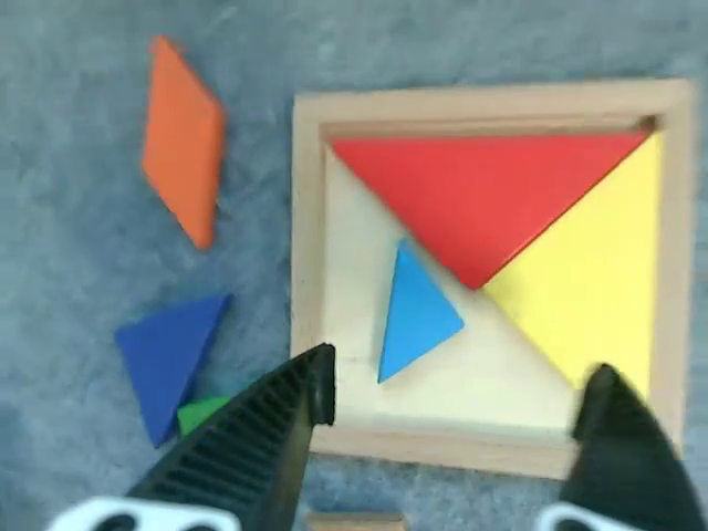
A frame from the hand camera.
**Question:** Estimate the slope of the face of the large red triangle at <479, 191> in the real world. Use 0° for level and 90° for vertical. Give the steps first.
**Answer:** Normal (right, down, forward): (-0.23, 0.02, -0.97)
Up: (-0.23, 0.05, -0.97)
Result: 2°

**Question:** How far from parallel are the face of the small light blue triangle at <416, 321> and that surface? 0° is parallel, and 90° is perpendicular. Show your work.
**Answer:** Normal (right, down, forward): (-0.22, 0.01, -0.97)
Other normal: (-0.23, 0.02, -0.97)
Result: 1°

